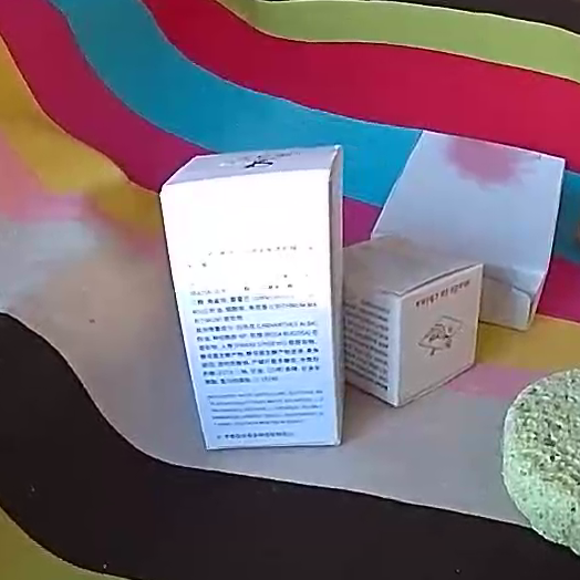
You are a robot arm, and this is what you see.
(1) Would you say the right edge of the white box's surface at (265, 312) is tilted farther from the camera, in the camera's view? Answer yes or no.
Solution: no
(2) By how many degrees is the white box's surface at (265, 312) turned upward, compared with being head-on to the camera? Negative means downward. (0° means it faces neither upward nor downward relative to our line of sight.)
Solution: -26
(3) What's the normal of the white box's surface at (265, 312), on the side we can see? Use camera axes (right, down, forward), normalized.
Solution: x=-0.12, y=0.40, z=-0.91
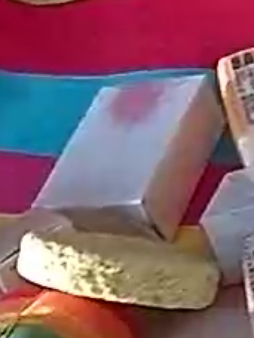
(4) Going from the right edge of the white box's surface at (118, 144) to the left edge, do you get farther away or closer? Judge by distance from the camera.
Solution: farther away
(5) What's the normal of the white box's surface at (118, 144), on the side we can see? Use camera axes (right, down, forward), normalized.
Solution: x=-0.45, y=-0.68, z=-0.58
